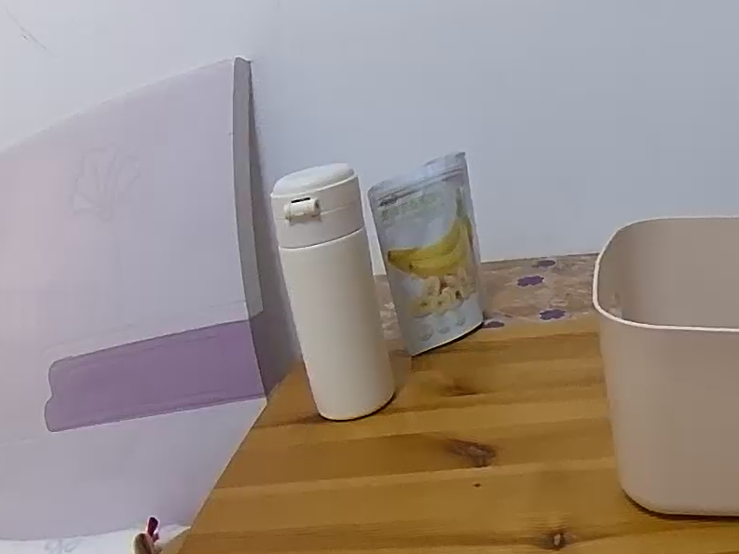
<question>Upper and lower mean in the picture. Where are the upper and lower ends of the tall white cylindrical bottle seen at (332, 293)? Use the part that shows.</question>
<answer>(315, 166) and (357, 419)</answer>
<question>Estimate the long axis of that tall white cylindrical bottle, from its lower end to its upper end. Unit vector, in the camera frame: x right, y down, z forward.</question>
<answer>(-0.16, -0.94, -0.30)</answer>
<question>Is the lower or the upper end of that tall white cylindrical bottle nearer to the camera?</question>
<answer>The upper end.</answer>
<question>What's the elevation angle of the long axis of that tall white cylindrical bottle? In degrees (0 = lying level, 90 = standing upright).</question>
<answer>88 deg.</answer>
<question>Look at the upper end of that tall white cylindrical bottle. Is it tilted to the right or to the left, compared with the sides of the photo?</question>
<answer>To the left.</answer>
